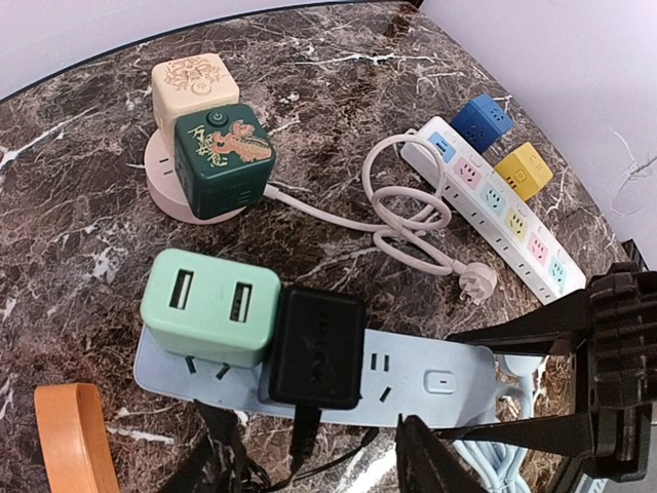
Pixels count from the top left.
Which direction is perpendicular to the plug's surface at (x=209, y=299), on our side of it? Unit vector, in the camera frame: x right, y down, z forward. x=0.24, y=-0.38, z=-0.89
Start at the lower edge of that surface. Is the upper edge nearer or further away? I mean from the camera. further away
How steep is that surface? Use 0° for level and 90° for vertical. 6°
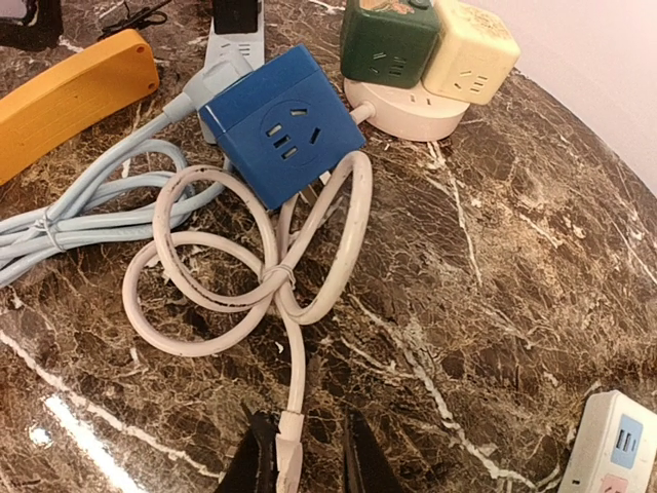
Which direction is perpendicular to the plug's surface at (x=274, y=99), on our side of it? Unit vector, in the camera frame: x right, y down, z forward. x=0.32, y=0.28, z=-0.91
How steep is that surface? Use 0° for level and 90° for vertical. 40°
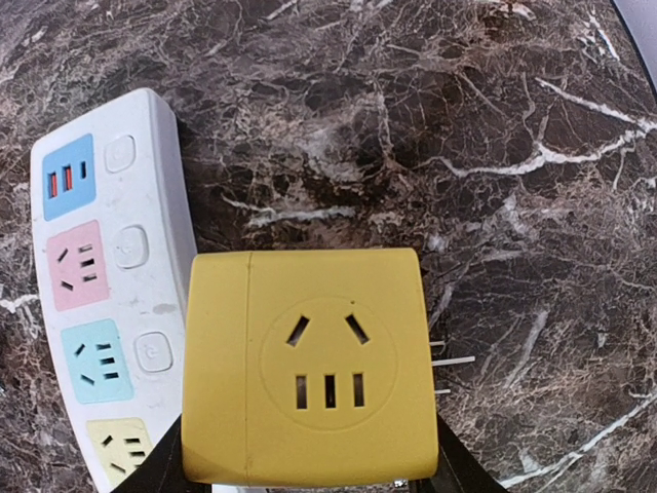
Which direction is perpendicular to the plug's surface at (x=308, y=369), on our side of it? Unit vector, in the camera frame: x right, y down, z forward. x=0.03, y=-0.42, z=-0.91
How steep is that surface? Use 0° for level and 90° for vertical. 19°
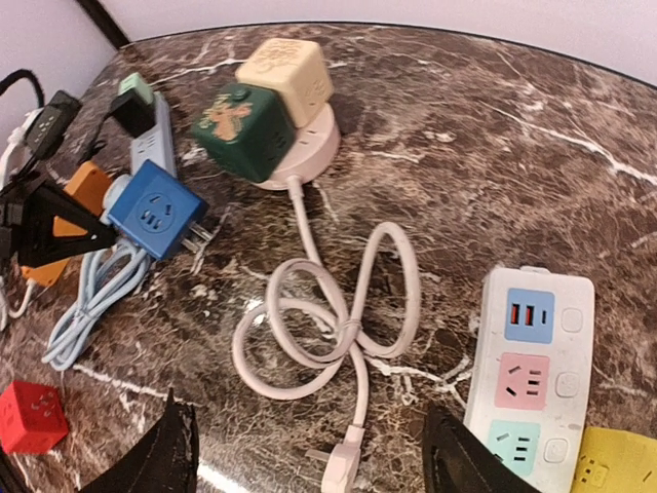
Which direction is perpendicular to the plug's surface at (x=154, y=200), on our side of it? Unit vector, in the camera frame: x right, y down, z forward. x=0.23, y=-0.09, z=-0.97
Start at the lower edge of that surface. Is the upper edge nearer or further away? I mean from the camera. further away
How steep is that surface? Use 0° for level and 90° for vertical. 31°
